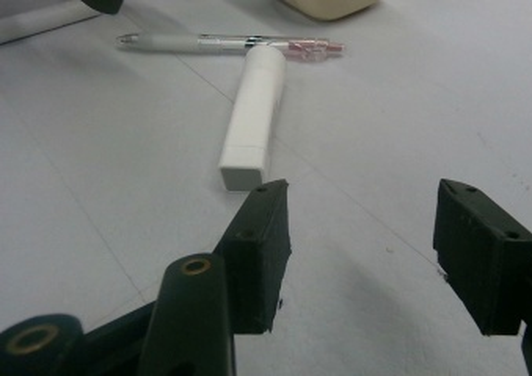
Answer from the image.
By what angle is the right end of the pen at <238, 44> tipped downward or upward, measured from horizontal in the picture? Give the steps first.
Ends: right <342, 47>; left <117, 41>
Result: Downward by 2 degrees.
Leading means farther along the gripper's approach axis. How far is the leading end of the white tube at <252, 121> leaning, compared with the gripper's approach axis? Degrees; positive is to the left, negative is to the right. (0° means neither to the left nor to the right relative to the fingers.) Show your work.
Ends: upper <269, 46>; lower <236, 191>
Axis, lower to upper (right, down, forward): x=0.13, y=-0.81, z=0.56
Fingers: x=0.18, y=-0.31, z=0.93
Result: -2
